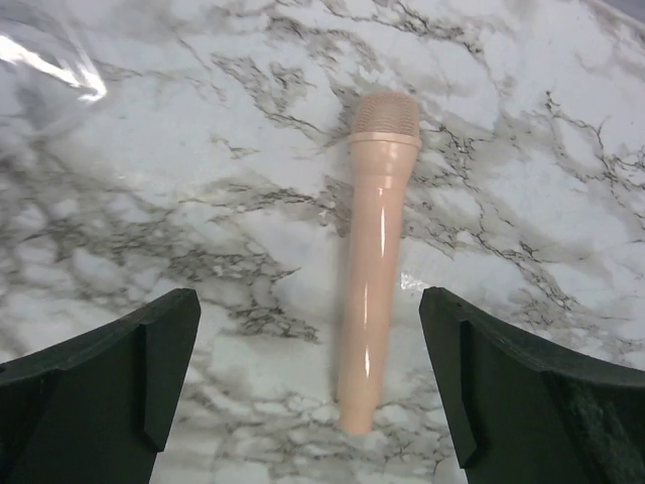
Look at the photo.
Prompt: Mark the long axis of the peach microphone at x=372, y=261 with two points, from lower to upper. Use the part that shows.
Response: x=356, y=434 and x=386, y=91

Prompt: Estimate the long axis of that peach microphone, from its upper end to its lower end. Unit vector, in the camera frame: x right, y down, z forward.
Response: x=-0.07, y=0.99, z=0.11

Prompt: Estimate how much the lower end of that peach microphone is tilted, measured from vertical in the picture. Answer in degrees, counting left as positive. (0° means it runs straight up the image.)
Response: 5

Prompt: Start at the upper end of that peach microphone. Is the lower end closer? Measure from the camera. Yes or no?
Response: No

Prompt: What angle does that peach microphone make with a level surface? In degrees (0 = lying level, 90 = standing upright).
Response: 5 degrees

